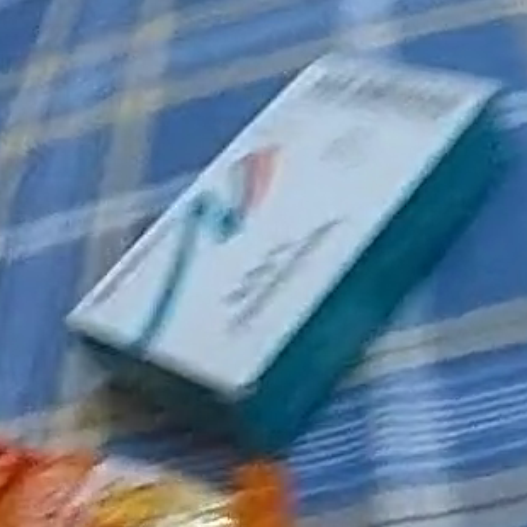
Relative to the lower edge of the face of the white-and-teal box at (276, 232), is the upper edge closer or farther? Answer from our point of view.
farther
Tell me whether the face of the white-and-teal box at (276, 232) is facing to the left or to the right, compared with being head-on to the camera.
left
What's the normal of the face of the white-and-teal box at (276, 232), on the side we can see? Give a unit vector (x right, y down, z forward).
(-0.32, -0.69, -0.64)
